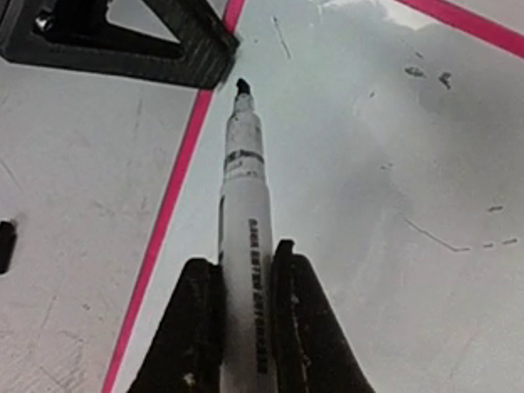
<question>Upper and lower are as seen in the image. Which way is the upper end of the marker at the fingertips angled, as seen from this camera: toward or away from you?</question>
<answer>away</answer>
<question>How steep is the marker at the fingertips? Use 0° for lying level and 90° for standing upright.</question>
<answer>21°</answer>
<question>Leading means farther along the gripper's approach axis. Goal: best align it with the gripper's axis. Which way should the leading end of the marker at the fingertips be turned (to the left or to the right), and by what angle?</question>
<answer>0°</answer>
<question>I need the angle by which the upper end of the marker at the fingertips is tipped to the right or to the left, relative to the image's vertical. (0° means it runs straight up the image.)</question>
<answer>1° left</answer>
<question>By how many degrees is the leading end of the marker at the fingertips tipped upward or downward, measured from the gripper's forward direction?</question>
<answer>0°</answer>
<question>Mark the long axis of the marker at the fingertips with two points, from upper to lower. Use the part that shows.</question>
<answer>[245, 79] and [248, 392]</answer>
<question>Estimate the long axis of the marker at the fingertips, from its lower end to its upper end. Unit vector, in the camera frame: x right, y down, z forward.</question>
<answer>[-0.03, -0.73, 0.68]</answer>
